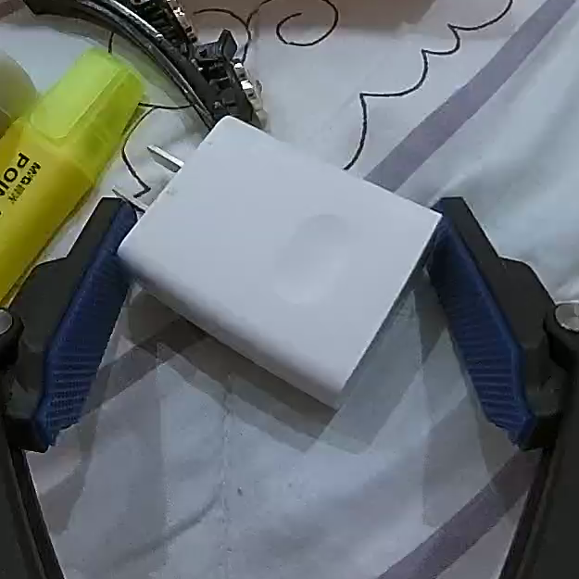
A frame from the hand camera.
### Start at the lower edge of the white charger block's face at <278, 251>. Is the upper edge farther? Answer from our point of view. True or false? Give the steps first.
Normal (right, down, forward): [-0.05, -0.27, -0.96]
Result: True.

